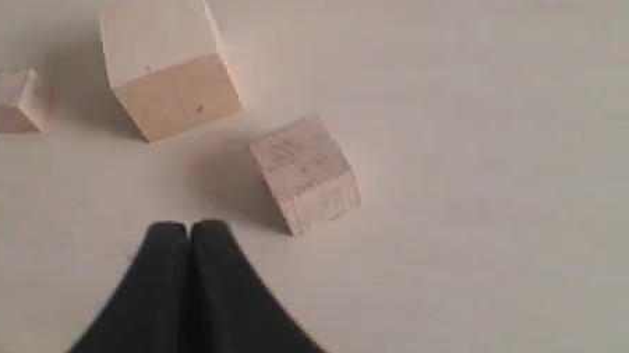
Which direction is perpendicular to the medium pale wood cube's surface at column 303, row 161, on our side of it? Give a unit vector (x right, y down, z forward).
[-0.24, -0.46, -0.85]
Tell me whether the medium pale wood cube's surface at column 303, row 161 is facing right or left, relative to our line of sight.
left
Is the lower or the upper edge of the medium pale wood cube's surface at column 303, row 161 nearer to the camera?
lower
